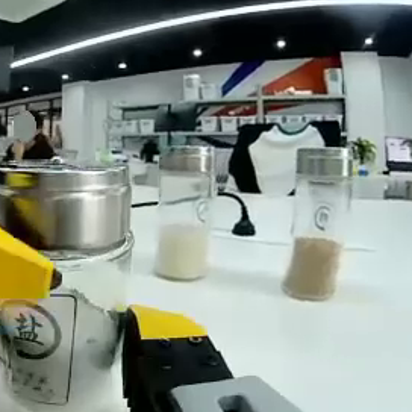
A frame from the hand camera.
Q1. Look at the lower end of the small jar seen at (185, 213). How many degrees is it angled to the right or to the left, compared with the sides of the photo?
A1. Left by 3 degrees.

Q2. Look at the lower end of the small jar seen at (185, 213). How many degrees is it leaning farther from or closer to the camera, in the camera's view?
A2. Farther by 8 degrees.

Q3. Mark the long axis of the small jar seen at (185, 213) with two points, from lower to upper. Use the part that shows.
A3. (179, 280) and (186, 145)

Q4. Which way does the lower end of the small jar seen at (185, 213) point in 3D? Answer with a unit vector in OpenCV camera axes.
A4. [-0.04, 0.99, 0.12]

